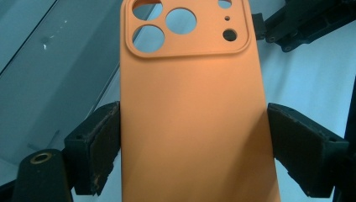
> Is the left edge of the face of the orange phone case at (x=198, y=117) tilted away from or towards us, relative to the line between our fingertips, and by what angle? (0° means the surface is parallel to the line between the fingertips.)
towards us by 2°
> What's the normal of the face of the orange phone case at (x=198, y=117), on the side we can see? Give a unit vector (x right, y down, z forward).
[0.03, -0.16, -0.99]
